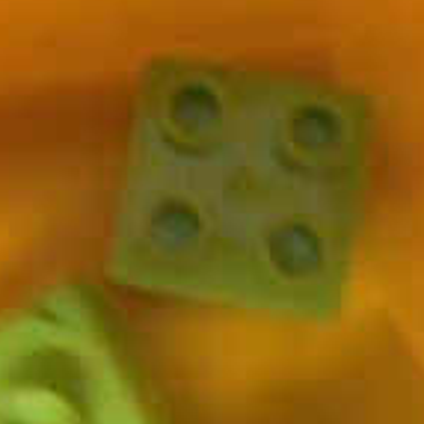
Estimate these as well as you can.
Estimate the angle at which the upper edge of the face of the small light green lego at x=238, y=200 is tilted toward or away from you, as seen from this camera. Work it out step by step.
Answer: Normal (right, down, forward): (0.09, -0.12, -0.99)
Result: 8° away
